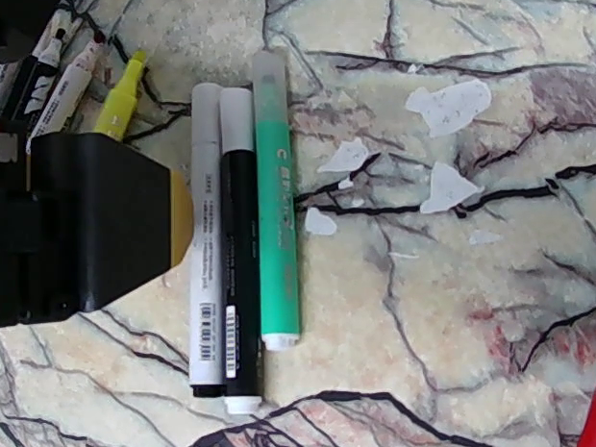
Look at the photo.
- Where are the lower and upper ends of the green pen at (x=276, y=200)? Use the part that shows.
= (x=281, y=350) and (x=268, y=51)
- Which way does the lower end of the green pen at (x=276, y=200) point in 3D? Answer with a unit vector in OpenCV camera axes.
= [0.05, 0.96, -0.29]
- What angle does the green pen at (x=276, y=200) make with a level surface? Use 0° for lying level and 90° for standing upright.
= 1°.
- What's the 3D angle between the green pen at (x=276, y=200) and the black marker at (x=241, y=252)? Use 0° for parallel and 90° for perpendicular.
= 1°.
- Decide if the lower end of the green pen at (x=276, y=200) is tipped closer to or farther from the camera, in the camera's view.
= Closer to the camera.
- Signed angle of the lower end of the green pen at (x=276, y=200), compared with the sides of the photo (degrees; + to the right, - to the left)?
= 3
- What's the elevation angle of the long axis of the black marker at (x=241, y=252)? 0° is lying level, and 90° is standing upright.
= 0°.
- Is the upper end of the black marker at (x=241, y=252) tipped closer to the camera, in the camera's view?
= No.
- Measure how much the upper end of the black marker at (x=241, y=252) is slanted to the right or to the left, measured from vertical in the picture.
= To the left by 2°.
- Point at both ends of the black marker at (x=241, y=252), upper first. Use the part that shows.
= (x=235, y=88) and (x=245, y=414)
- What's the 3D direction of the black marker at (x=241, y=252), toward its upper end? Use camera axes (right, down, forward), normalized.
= [-0.06, -0.96, 0.28]
